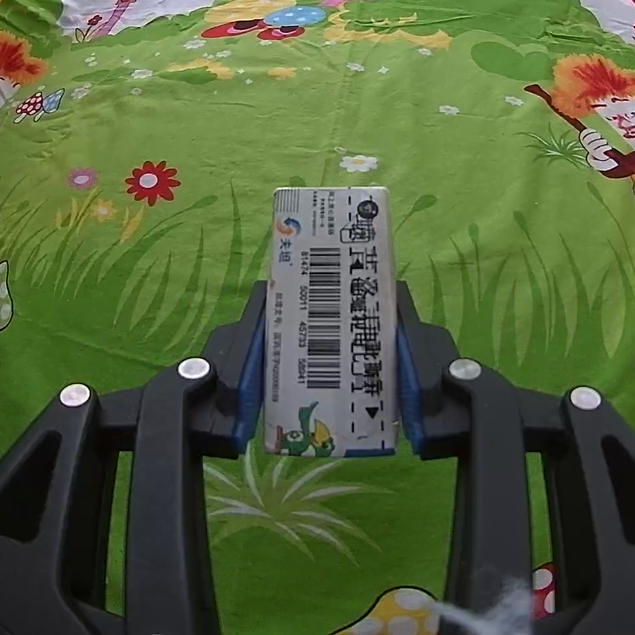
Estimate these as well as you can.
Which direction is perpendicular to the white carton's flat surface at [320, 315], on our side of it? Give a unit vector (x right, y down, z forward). (-0.11, -0.26, -0.96)
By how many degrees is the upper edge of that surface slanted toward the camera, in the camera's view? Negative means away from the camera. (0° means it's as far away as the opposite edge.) -16
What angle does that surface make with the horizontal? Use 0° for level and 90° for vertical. 4°
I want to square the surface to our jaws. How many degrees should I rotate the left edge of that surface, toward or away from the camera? turn it toward the camera by 5°
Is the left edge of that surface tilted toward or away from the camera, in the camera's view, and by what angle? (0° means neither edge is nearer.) away from the camera by 6°
